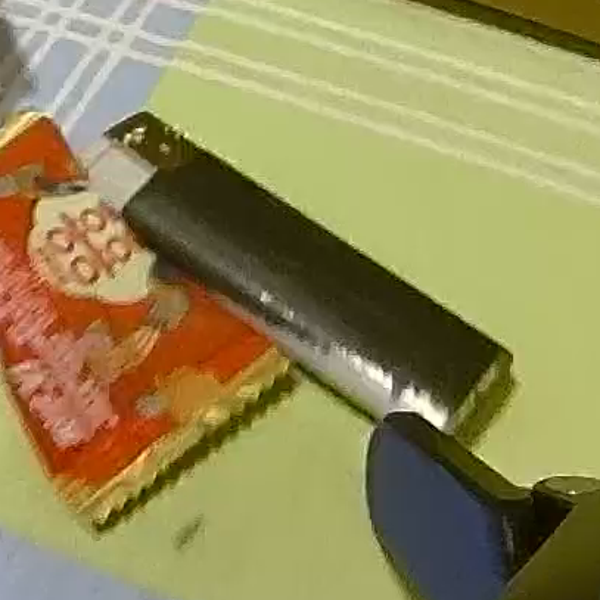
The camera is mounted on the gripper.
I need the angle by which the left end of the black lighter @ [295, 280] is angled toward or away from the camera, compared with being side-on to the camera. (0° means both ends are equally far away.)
18° away
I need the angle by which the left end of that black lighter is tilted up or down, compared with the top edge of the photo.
36° up
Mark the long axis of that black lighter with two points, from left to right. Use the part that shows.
[100, 141] and [489, 419]
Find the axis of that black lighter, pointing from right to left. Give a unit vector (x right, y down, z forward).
[-0.78, -0.56, 0.28]
